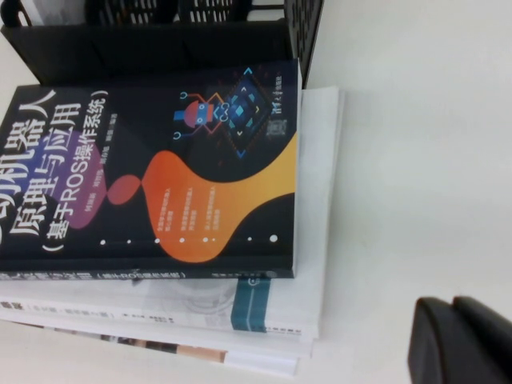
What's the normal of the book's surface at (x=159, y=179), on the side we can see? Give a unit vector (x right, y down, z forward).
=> x=-0.19, y=-0.54, z=-0.82
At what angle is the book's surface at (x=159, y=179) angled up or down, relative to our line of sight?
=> up by 36°
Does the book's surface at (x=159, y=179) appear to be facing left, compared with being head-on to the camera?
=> yep
